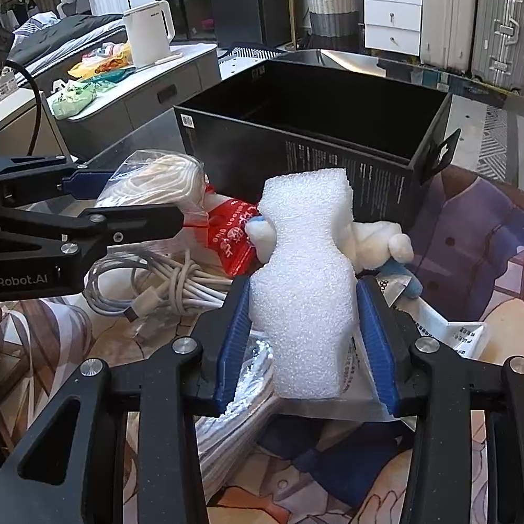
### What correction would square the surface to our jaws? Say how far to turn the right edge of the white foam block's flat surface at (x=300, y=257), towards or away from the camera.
Turn it away from the camera by 14°.

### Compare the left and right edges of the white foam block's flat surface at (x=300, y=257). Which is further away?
Left.

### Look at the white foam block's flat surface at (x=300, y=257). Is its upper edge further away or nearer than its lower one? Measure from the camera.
Further away.

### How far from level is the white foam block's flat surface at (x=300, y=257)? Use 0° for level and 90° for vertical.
18°.

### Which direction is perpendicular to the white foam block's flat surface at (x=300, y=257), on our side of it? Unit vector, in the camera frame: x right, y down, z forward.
[-0.35, -0.39, -0.85]

